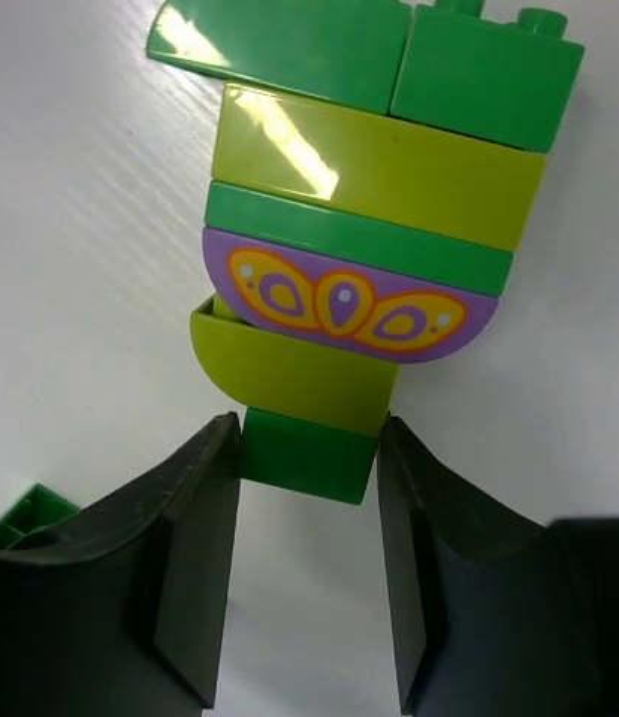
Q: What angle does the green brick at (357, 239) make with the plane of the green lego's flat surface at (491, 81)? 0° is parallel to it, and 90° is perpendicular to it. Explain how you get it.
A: Ends: right (508, 275); left (206, 204)
Axis, left to right (right, down, forward): [0.97, 0.23, -0.05]
Other normal: [-0.07, 0.33, -0.94]
Result: 3°
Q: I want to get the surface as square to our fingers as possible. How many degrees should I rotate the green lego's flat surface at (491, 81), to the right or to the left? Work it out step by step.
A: Normal (right, down, forward): [-0.07, 0.33, -0.94]
Fingers: [0.02, -0.76, 0.64]
Result: turn it 2° right
